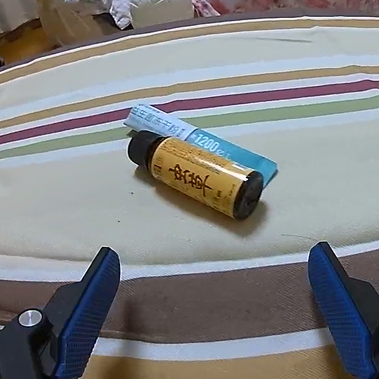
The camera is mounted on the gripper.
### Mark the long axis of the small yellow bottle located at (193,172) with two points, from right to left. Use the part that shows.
(257,203) and (130,140)

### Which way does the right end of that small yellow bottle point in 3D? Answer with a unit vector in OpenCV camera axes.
x=0.77, y=0.41, z=-0.50

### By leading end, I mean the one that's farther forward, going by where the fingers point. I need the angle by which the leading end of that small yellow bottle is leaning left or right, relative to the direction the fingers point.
Left by 55°.

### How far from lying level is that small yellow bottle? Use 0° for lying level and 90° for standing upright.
1°.

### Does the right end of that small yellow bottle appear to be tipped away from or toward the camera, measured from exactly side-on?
Toward the camera.

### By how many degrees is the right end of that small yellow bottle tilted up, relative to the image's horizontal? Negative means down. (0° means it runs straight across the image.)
-26

